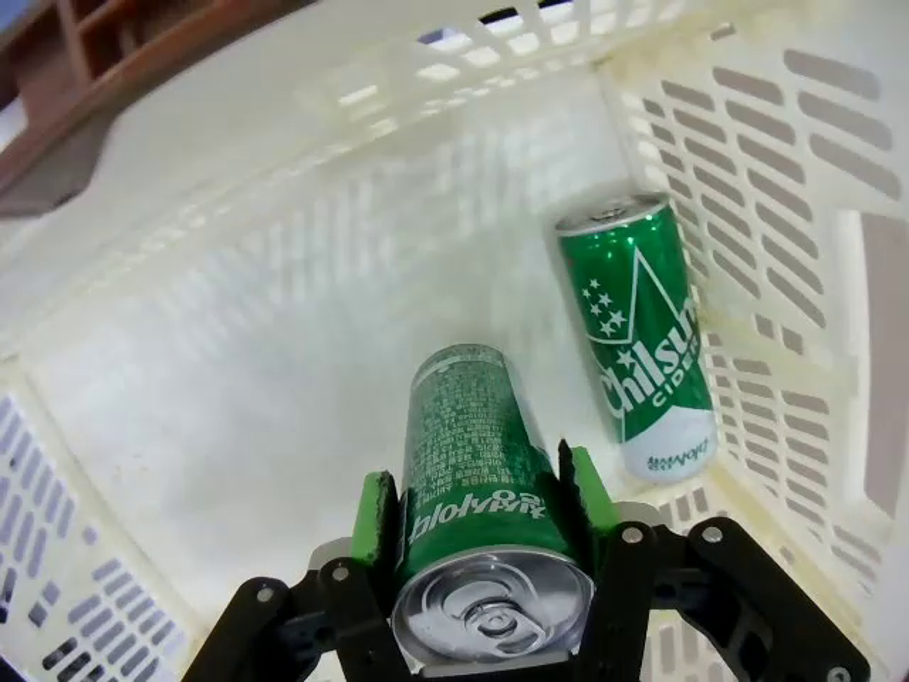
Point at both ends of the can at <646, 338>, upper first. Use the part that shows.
<609, 198> and <673, 481>
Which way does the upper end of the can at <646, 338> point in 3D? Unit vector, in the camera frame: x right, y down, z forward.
(-0.34, -0.89, -0.29)
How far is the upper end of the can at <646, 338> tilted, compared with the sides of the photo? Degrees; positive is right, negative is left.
-13
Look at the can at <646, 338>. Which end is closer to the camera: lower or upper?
Upper
